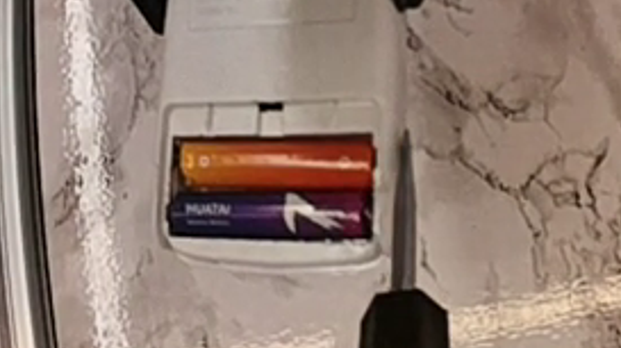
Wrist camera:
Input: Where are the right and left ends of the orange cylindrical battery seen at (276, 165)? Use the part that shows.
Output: (374, 167) and (178, 162)
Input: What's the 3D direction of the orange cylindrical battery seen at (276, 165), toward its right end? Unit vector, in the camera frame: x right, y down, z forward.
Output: (0.96, 0.02, -0.28)
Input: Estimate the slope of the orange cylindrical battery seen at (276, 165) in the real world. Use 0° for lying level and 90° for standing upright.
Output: 13°.
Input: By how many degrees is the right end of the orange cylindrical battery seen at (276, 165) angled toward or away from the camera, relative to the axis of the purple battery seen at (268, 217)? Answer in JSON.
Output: {"direction": "toward", "degrees": 1}
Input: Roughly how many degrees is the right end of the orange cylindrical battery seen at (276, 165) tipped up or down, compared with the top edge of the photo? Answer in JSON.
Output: {"direction": "down", "degrees": 1}
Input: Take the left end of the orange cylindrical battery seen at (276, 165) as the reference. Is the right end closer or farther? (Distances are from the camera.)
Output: Closer.
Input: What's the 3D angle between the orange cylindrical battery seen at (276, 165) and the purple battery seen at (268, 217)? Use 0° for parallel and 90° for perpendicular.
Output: 3°.
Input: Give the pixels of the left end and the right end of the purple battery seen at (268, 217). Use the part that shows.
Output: (167, 216) and (369, 215)
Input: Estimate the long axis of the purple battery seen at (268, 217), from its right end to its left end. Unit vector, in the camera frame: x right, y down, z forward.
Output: (-0.96, 0.03, 0.26)
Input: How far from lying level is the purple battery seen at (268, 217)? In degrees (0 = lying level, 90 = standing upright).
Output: 12°.
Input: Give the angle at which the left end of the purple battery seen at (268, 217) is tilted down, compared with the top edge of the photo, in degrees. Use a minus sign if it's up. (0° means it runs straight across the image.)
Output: 0
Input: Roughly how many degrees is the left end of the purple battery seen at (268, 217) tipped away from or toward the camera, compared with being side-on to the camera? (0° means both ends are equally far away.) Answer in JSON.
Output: {"direction": "away", "degrees": 19}
